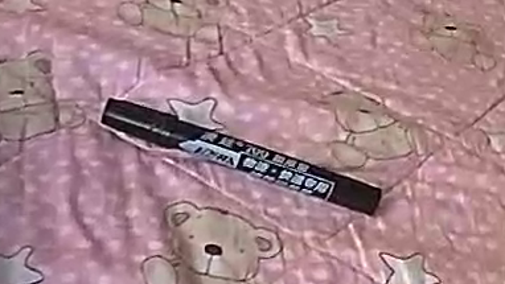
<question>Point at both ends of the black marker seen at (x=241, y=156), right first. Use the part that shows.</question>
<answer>(x=379, y=204) and (x=103, y=110)</answer>
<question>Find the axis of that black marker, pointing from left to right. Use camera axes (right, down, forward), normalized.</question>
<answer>(0.95, 0.32, 0.02)</answer>
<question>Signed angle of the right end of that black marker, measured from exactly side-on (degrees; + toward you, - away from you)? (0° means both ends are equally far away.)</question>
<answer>-1</answer>
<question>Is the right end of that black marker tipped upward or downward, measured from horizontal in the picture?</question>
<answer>down</answer>
